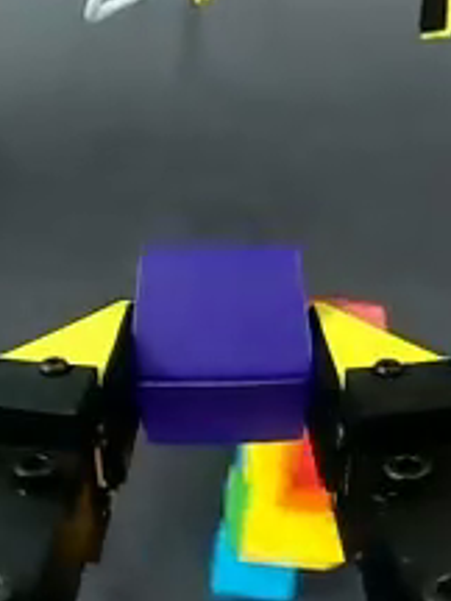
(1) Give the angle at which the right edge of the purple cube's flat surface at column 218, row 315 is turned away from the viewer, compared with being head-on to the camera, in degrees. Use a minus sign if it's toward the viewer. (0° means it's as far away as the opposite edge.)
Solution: -1
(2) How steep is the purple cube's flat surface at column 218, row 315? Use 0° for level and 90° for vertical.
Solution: 4°
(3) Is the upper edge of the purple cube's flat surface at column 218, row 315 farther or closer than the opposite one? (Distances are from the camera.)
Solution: farther
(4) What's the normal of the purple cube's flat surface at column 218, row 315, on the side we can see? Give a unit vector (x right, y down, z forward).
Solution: x=-0.01, y=-0.57, z=-0.82
